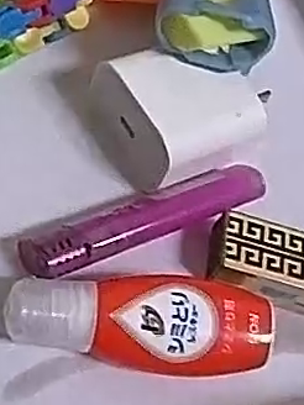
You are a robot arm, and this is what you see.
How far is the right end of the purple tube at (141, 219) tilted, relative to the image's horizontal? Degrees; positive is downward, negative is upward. -20
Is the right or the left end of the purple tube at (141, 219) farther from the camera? the right end
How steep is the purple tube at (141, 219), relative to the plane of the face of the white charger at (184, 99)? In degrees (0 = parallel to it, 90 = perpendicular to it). 3°
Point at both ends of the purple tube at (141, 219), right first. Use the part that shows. (263, 175) and (19, 264)
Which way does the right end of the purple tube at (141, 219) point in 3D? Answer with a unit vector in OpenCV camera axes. (0.86, -0.31, 0.41)
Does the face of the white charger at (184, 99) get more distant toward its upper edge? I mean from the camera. yes
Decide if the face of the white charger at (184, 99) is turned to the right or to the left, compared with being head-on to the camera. right
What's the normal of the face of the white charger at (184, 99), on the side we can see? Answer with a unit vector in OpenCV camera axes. (0.29, -0.47, -0.83)
